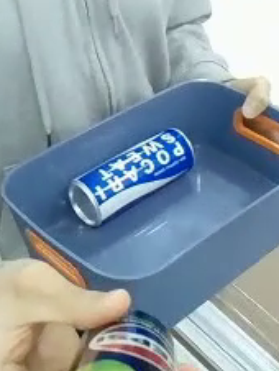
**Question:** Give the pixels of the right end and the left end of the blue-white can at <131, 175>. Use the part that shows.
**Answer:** <191, 144> and <71, 208>

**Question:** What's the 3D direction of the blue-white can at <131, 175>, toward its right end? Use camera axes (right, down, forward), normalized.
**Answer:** x=0.78, y=-0.42, z=0.47

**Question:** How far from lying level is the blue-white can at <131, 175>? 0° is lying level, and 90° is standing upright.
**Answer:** 4 degrees.

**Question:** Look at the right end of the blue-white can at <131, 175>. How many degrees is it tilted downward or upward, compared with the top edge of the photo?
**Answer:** Up by 28 degrees.

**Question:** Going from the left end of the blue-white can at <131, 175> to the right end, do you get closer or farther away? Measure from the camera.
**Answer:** Farther away.

